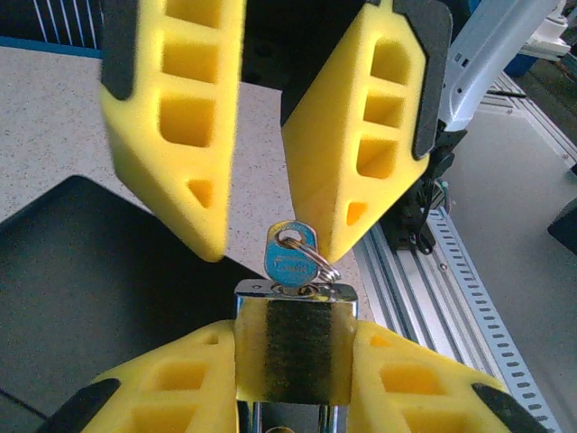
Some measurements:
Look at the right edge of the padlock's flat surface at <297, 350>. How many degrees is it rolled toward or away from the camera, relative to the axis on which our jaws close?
Toward by 1 degree
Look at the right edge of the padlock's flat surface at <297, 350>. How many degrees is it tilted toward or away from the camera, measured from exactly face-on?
0 degrees
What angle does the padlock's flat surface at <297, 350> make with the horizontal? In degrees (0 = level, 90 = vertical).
43 degrees
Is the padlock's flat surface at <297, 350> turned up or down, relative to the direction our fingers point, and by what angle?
Up by 25 degrees
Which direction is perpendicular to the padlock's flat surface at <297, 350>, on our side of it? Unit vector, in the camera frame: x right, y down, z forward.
[-0.03, 0.04, -1.00]
